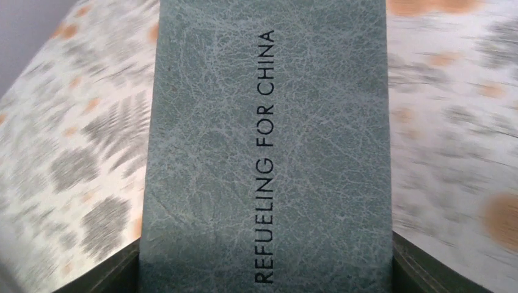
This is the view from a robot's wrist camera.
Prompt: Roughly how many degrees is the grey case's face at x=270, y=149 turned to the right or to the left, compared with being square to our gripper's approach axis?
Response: To the right by 1°.

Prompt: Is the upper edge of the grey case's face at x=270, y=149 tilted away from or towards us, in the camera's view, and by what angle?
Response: Away from us by 7°.

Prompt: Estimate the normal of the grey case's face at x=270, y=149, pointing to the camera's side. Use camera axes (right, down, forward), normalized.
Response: (-0.02, -0.14, -0.99)

